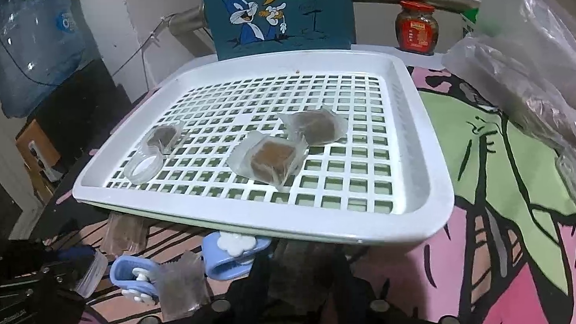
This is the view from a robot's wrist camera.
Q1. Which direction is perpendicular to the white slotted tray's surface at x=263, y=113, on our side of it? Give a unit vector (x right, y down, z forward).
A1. (-0.15, -0.74, -0.65)

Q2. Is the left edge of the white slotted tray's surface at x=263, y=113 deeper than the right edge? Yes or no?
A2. Yes.

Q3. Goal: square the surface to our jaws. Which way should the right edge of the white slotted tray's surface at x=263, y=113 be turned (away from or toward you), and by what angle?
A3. Turn it away from me by 7 degrees.

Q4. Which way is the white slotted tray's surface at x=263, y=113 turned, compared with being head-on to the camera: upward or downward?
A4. Upward.

